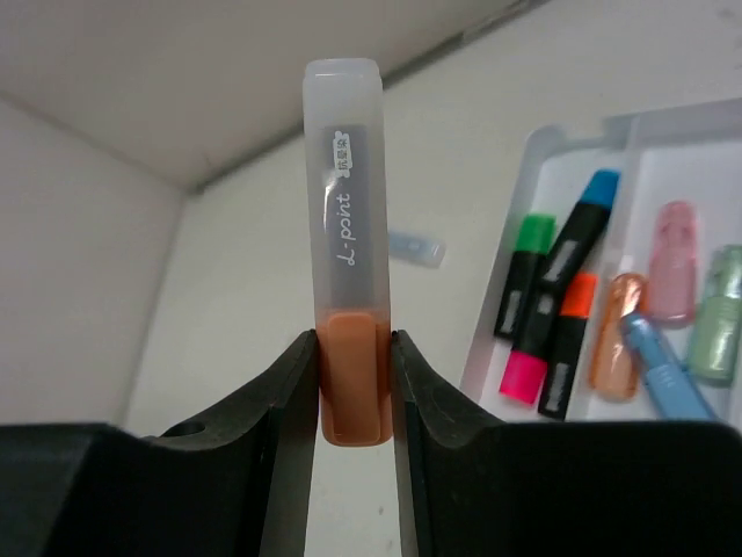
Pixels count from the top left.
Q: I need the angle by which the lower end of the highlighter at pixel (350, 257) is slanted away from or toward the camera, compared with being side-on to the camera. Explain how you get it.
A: Ends: lower (359, 445); upper (340, 60)
Axis, upper to lower (right, down, forward): x=0.05, y=0.99, z=0.10
Result: 4 degrees away from the camera
